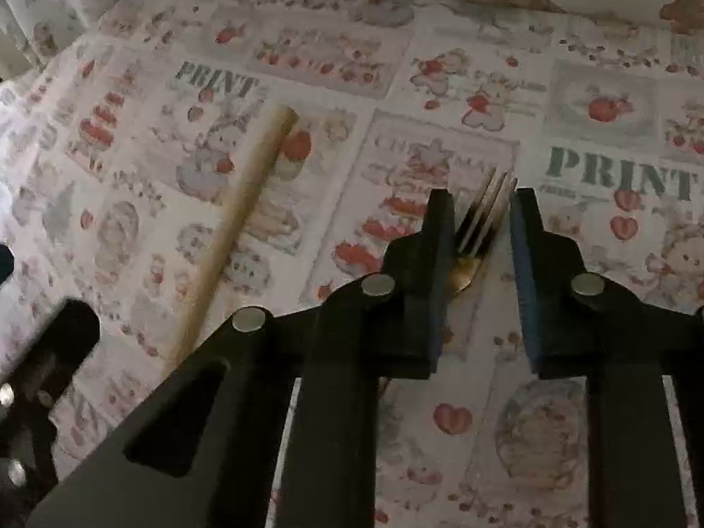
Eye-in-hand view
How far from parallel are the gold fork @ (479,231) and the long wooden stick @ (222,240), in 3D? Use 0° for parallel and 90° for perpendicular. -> 7 deg
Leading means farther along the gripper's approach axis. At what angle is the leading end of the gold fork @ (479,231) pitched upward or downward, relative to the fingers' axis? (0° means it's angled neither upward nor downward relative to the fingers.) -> 39 deg up
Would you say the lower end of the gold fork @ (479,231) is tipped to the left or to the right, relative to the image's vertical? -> Left
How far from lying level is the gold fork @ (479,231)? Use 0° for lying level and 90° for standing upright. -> 2 deg
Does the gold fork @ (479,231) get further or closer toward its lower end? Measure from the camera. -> Closer
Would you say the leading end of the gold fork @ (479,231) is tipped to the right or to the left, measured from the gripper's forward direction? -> Right
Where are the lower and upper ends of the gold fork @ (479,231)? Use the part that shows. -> (452,294) and (504,169)
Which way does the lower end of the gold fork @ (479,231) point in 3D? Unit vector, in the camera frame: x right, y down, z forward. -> [-0.46, 0.88, -0.09]
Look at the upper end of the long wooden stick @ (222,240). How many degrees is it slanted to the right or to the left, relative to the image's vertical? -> 22 deg right
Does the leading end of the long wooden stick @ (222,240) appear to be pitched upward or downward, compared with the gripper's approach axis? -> Up
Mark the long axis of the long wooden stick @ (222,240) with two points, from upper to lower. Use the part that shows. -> (286,105) and (174,380)
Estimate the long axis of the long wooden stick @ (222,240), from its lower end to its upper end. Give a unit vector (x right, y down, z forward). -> [0.34, -0.93, 0.11]
